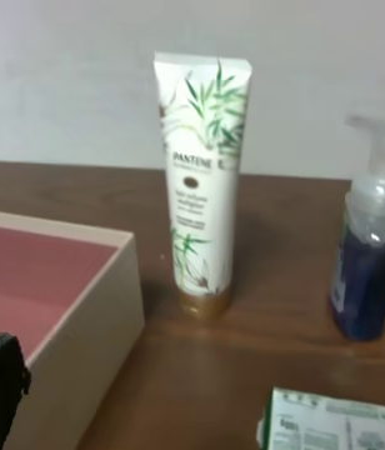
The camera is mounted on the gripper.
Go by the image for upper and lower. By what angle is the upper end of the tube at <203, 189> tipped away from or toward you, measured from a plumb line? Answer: Away by 3 degrees
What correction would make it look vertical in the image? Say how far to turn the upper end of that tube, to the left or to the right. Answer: Turn it left by 1 degree
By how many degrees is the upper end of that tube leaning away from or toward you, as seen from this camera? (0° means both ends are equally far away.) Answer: Toward by 25 degrees
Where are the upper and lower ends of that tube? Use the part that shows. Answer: <206, 53> and <200, 318>
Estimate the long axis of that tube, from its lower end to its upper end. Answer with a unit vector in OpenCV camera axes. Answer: x=0.01, y=-0.89, z=-0.46
